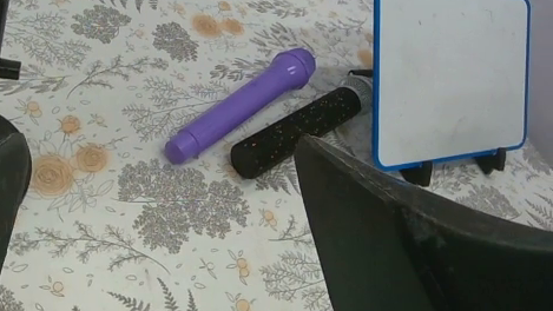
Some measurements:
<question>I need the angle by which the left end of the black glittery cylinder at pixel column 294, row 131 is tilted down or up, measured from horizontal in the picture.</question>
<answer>down by 32°</answer>
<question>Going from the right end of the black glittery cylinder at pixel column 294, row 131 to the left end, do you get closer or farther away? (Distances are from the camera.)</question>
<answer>closer</answer>
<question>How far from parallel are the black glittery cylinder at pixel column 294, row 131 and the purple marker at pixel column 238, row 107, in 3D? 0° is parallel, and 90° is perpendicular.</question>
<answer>7°</answer>
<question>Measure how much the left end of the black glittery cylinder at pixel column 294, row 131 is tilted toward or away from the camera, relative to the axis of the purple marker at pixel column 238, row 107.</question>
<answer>toward by 1°</answer>
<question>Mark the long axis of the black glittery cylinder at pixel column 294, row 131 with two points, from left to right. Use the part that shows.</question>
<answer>column 234, row 167 and column 356, row 92</answer>
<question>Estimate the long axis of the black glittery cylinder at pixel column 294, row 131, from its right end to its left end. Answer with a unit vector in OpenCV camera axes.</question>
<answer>(-0.61, 0.40, -0.68)</answer>
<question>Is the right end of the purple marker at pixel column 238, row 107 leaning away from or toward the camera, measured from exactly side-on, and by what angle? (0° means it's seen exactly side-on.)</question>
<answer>away by 43°</answer>
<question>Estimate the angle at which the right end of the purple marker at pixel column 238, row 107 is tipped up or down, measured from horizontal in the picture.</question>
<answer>up by 36°</answer>
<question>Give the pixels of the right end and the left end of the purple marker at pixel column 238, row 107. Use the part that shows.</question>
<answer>column 311, row 54 and column 167, row 158</answer>
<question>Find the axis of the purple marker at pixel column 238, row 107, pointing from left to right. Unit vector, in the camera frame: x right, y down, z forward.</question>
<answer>(0.56, -0.50, 0.66)</answer>
